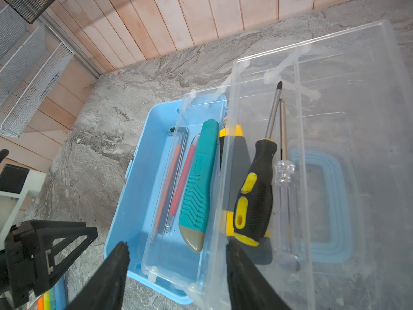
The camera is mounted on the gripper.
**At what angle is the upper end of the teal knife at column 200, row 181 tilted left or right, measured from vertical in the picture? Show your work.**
Ends: upper column 211, row 118; lower column 187, row 250
Result: 10 deg right

